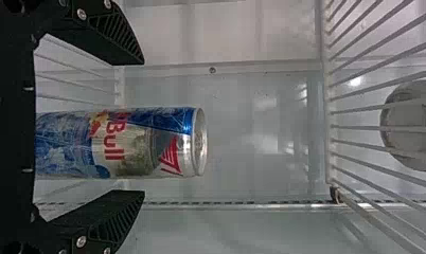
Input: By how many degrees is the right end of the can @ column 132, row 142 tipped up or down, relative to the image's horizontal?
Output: Up by 2 deg.
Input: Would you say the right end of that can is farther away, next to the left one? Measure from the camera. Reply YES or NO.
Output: NO
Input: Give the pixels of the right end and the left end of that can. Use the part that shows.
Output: column 207, row 140 and column 35, row 146
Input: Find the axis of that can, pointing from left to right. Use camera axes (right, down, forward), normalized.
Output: [0.99, -0.04, -0.13]
